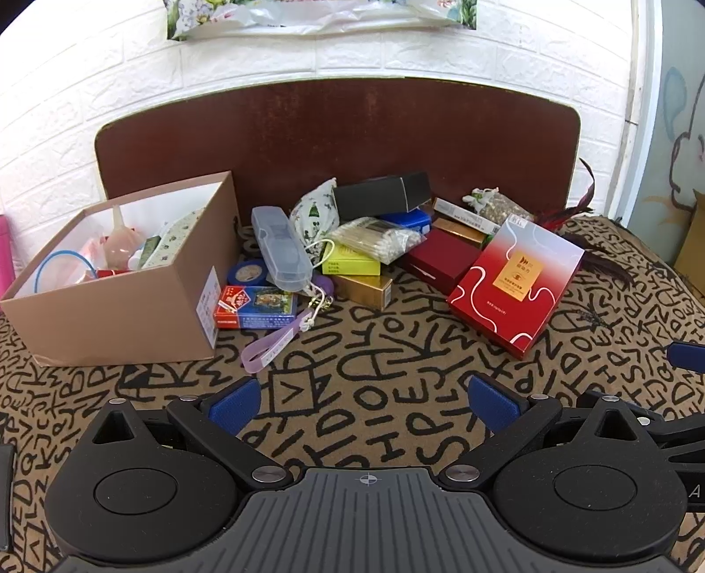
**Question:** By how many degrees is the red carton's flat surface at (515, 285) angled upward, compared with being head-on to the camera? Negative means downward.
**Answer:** 26

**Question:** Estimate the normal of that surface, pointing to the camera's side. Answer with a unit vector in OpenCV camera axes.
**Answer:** [-0.42, -0.43, -0.80]

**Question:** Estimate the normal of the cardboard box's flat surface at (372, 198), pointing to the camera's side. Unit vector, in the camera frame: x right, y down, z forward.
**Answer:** [-0.49, 0.41, -0.77]

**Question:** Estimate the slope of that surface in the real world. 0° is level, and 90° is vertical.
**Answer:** 80°.

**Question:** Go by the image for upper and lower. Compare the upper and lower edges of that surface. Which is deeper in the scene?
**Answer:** Lower.

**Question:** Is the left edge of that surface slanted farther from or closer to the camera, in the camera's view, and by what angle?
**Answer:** Farther by 26°.

